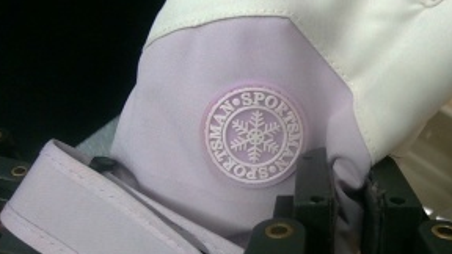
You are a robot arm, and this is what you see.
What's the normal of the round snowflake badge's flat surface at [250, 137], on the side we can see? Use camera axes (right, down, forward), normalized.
x=-0.30, y=0.08, z=-0.95
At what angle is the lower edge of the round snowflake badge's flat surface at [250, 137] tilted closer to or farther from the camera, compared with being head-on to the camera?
Farther from the camera by 6 degrees
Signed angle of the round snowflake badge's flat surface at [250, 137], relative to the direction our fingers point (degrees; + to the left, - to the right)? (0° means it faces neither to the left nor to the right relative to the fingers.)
4
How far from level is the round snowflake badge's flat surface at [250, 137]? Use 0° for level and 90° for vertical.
41 degrees
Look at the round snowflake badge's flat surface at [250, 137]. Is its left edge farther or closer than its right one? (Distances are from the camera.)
Farther
